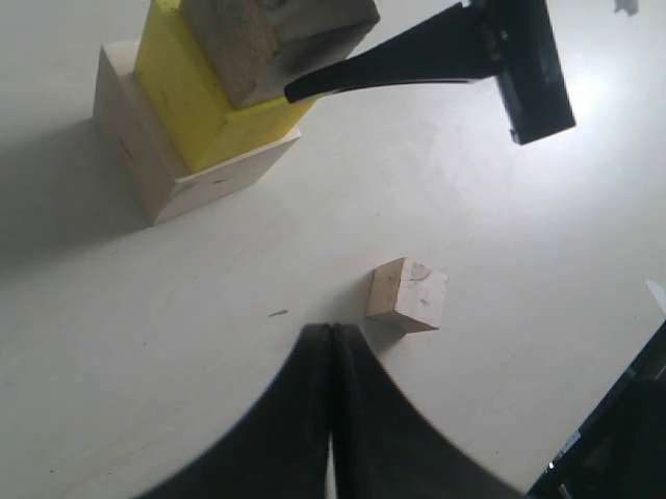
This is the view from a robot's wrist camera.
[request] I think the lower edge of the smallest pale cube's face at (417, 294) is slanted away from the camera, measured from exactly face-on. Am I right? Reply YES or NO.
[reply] NO
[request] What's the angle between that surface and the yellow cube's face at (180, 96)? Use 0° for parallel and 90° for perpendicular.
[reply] 88 degrees.
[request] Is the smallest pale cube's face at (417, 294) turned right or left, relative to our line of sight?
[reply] Right.
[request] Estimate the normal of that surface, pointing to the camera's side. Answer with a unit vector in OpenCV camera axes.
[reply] [0.46, -0.21, -0.86]
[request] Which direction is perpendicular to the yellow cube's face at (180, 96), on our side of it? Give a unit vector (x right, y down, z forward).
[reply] [-0.72, 0.45, -0.53]
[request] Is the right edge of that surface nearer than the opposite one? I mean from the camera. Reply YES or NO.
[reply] YES
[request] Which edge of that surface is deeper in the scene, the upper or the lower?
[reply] Lower.
